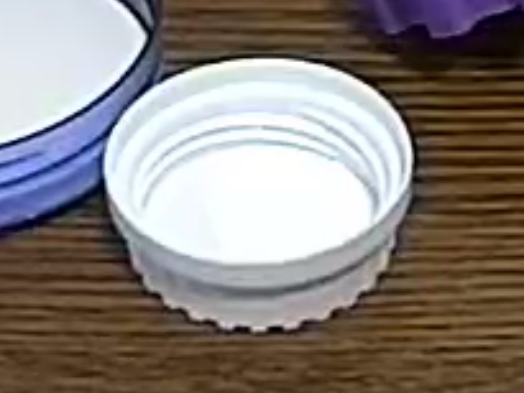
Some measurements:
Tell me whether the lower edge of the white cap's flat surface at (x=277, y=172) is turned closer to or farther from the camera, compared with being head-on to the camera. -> closer to the camera
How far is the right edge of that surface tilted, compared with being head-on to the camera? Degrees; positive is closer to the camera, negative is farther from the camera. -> 2
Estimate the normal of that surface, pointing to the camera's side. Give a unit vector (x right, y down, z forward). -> (-0.03, -0.63, -0.78)
